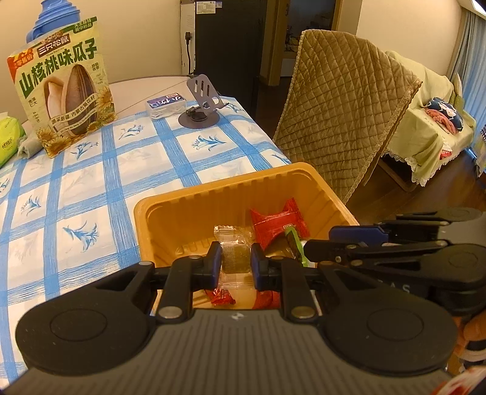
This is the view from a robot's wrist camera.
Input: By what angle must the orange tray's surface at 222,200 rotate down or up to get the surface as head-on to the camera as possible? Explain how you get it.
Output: Normal (right, down, forward): x=0.41, y=0.50, z=-0.76
Result: Turn it 33° up
